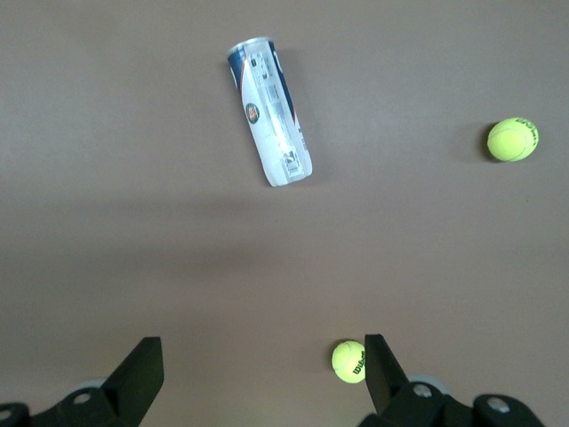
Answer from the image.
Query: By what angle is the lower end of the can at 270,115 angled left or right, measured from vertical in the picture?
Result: right by 17°
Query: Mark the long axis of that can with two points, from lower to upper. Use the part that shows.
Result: 291,182 and 247,40
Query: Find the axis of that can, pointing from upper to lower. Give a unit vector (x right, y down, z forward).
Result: [0.30, 0.94, 0.15]
